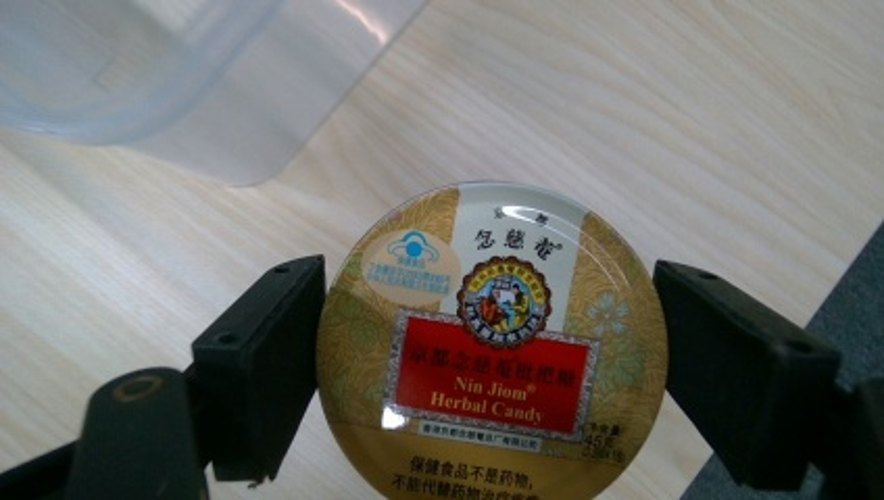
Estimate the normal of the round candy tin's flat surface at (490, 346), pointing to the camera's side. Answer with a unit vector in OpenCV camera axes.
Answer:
(-0.02, 0.02, -1.00)
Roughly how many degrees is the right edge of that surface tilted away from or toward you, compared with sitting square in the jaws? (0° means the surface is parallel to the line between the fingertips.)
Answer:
2° toward
